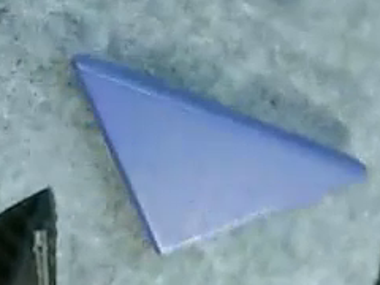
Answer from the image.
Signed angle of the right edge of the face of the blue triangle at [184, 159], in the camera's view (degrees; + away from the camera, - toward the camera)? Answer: 10
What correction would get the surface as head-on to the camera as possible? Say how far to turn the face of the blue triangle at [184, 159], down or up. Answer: Turn it 18 degrees up
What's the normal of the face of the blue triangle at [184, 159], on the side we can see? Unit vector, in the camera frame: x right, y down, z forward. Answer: x=0.17, y=0.29, z=-0.94
